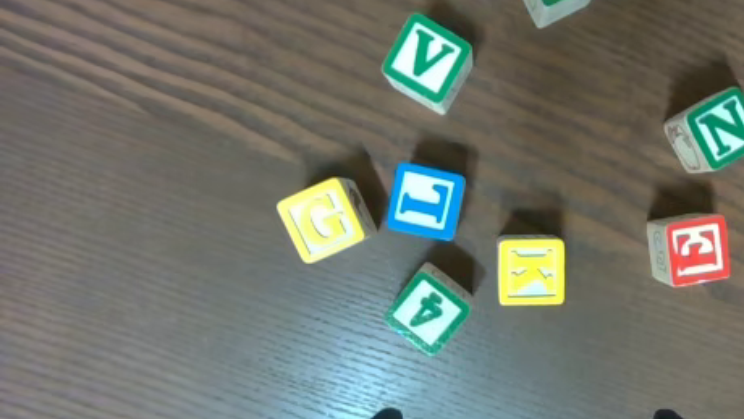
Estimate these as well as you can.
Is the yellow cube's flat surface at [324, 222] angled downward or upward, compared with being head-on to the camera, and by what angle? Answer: 5 degrees down.
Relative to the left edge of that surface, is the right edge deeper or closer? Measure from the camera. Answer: Closer.
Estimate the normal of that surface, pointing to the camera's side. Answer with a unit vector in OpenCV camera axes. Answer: (-0.20, 0.06, -0.98)
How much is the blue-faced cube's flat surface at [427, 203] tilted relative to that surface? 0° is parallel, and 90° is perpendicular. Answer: 2 degrees.
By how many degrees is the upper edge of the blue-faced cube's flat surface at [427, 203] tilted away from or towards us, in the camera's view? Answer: 1 degree towards.
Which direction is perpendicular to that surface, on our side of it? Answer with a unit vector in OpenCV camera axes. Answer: (-0.19, 0.02, -0.98)
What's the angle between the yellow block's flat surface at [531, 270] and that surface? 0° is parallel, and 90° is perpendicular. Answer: 1 degree.
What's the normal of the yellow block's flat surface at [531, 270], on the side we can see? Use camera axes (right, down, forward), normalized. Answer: (-0.21, 0.03, -0.98)
